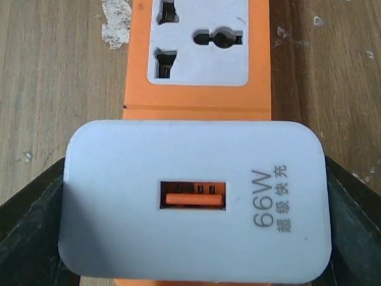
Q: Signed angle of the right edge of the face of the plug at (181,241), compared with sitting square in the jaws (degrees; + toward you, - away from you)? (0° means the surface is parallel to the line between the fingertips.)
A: 2
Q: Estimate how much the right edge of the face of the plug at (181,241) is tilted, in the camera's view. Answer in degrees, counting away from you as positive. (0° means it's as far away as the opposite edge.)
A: -4
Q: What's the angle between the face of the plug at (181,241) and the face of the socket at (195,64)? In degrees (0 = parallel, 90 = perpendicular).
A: 4 degrees
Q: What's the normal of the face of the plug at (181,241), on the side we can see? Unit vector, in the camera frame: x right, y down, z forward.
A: x=-0.05, y=0.00, z=-1.00
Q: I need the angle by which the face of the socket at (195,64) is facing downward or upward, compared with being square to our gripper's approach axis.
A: 44 degrees up
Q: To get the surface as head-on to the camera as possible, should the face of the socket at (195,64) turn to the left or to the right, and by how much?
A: turn it 5 degrees right
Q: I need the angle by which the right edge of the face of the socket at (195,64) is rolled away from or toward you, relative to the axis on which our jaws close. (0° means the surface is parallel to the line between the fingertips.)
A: 5 degrees toward
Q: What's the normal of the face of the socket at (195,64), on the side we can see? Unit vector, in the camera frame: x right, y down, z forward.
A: x=-0.09, y=-0.07, z=-0.99
